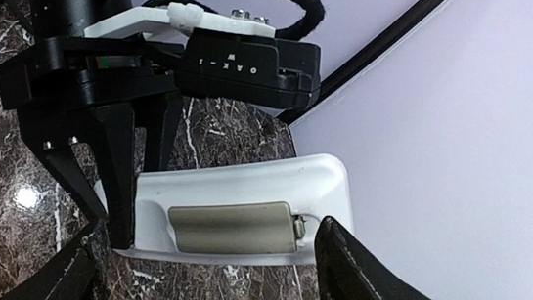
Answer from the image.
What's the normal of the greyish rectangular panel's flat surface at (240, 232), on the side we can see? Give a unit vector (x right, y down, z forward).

x=-0.28, y=0.23, z=-0.93

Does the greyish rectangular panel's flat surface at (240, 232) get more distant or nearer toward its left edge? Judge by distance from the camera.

more distant

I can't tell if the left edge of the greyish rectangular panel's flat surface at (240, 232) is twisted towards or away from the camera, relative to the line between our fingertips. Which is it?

away

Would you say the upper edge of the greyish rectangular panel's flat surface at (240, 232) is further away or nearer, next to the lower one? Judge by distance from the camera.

nearer

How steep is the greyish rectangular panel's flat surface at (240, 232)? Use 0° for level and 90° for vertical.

81 degrees

